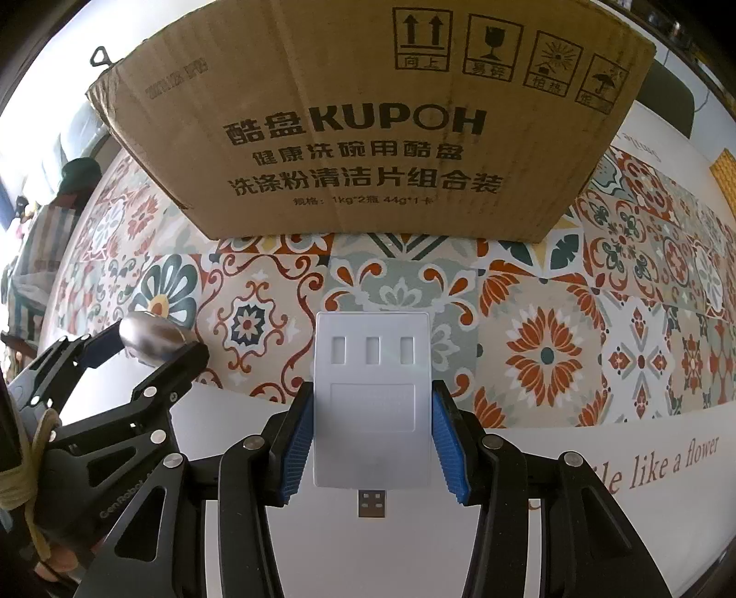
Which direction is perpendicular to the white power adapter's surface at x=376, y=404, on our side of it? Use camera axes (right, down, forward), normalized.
(-0.04, -0.30, -0.95)
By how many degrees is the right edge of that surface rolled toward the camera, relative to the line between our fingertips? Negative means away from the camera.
2
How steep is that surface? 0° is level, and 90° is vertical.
5°.
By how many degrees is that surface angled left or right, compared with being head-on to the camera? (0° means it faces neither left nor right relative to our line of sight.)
Left by 1°.
